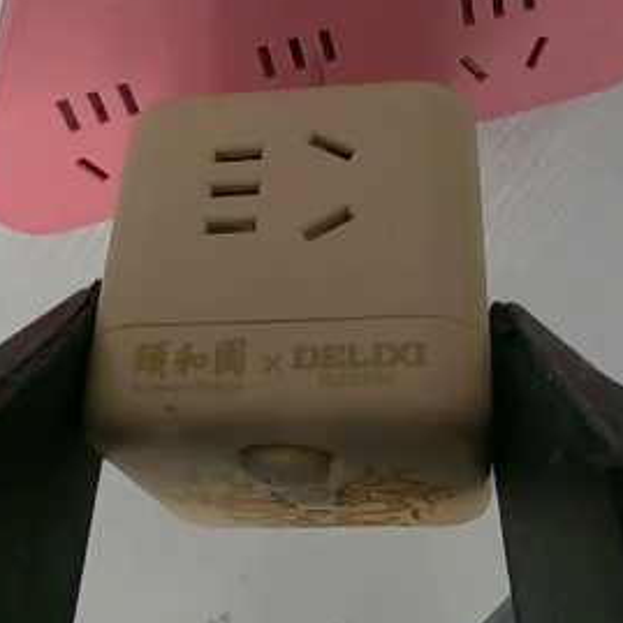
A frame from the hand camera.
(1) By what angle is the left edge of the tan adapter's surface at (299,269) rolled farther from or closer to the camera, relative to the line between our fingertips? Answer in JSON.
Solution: {"direction": "farther", "degrees": 7}
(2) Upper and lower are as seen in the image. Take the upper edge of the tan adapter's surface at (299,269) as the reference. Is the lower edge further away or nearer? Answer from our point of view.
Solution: nearer
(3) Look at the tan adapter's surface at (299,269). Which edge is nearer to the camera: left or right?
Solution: right
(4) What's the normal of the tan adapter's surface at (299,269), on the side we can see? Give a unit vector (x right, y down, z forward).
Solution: (-0.15, -0.45, -0.88)
